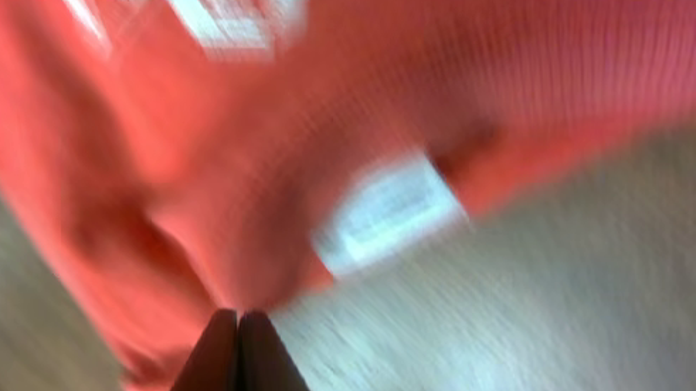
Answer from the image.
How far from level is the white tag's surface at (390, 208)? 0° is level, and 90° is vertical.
7 deg
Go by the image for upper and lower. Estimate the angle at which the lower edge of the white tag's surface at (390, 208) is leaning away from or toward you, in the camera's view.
away from me by 34 deg
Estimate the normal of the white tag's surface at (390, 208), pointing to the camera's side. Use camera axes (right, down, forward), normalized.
(-0.03, 0.53, -0.85)
